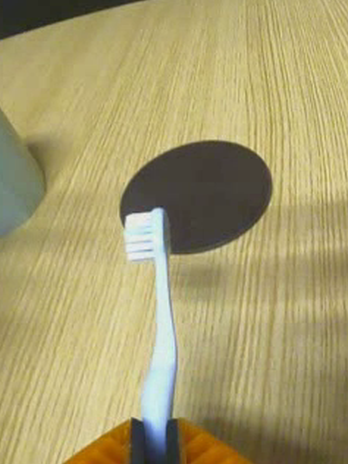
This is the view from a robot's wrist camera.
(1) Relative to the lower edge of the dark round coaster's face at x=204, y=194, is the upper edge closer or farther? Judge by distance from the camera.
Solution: farther
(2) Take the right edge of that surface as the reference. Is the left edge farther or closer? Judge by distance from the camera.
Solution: farther
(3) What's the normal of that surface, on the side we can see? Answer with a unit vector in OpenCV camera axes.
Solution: [-0.27, -0.61, -0.75]
